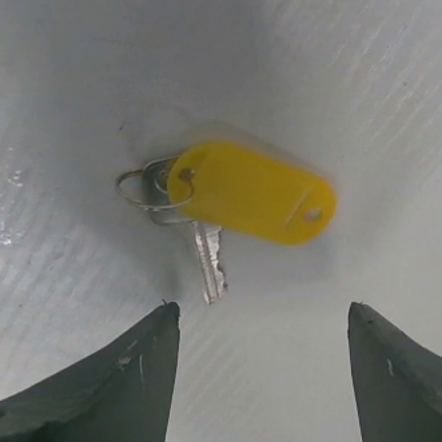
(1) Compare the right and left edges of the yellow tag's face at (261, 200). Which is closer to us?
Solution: Left
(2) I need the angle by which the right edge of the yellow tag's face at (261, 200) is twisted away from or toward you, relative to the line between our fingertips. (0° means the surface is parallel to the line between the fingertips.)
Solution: Away by 19 deg
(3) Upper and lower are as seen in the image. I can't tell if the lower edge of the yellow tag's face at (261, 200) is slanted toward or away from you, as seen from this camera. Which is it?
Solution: Away
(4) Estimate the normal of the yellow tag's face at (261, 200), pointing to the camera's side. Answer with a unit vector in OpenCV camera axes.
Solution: [0.26, 0.53, -0.81]
